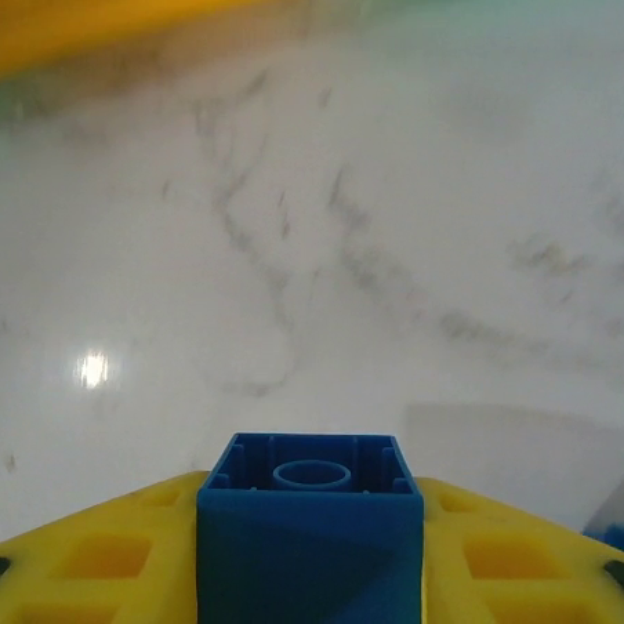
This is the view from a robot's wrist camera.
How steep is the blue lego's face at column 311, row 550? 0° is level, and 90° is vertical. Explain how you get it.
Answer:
Normal (right, down, forward): [0.01, 0.04, -1.00]
Up: [-0.13, -0.08, -0.99]
Result: 11 degrees
